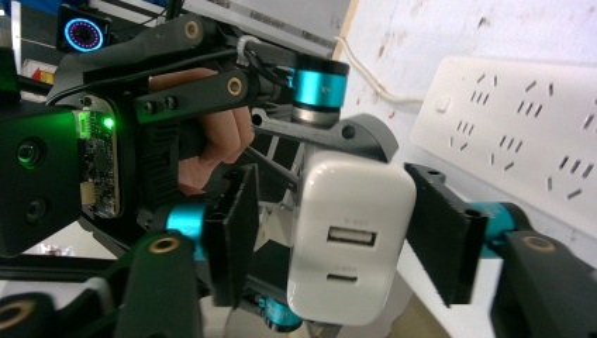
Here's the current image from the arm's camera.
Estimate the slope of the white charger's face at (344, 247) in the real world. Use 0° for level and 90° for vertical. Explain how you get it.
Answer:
Normal (right, down, forward): [-0.09, 0.30, -0.95]
Up: [-0.91, -0.18, -0.37]
Result: 68°
